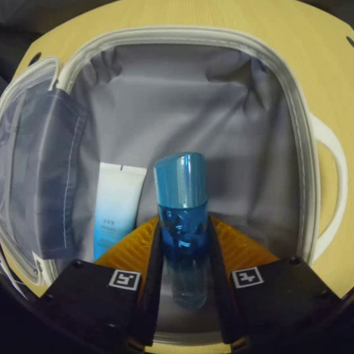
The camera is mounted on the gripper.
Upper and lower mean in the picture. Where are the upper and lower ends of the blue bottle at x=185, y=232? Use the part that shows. x=182, y=152 and x=188, y=308
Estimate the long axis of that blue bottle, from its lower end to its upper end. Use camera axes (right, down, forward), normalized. [-0.04, -0.98, -0.20]
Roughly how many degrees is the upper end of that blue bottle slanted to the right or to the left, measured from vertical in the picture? To the left by 2°.
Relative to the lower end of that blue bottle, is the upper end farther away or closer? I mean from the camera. Closer.
